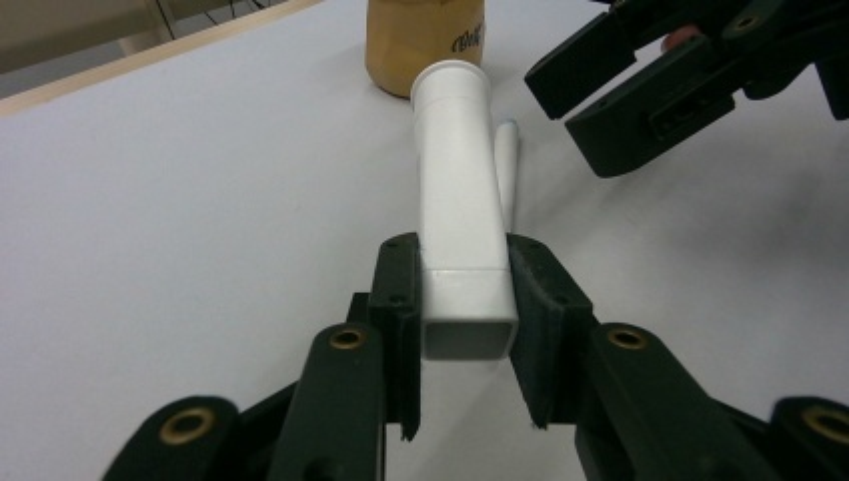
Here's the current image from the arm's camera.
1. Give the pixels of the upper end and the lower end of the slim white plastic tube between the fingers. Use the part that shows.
column 447, row 61 and column 476, row 359
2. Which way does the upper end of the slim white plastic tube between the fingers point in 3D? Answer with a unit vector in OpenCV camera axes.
[-0.03, -0.84, 0.54]
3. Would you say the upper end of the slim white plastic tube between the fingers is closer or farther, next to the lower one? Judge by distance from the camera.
farther
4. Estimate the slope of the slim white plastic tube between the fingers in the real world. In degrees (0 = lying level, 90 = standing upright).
11°
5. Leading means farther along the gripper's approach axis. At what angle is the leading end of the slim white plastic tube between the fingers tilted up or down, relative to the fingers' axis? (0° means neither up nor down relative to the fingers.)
up by 40°
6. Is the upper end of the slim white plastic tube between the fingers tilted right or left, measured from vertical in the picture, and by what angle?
left by 6°
